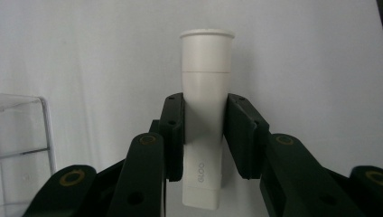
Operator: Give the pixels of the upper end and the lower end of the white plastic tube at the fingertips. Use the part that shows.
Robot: (207,29) and (202,208)
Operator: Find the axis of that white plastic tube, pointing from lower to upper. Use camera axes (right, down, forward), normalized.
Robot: x=0.01, y=-0.99, z=-0.15
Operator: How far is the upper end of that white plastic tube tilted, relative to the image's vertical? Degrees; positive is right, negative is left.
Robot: 1
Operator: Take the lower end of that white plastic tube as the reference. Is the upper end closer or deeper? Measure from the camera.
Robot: Closer.
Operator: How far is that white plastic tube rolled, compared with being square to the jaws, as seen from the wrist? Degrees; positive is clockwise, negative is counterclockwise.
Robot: 1
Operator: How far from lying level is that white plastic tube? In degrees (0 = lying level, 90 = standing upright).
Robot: 10°.
